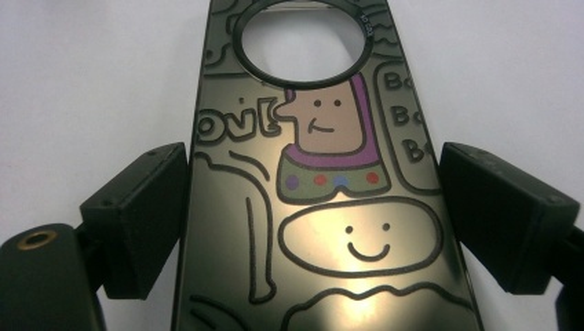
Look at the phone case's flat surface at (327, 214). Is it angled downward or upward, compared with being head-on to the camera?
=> up
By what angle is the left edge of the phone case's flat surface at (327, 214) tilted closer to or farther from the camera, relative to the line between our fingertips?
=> farther by 2 degrees
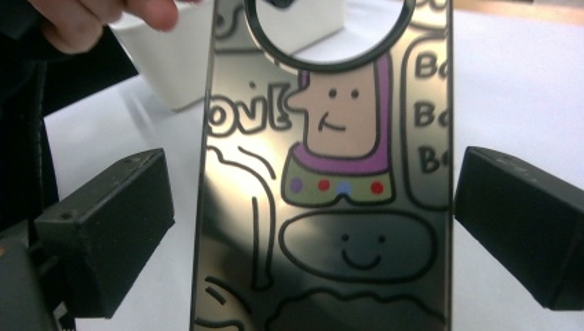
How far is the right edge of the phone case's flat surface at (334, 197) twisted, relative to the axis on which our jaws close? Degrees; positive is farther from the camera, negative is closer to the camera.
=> -7
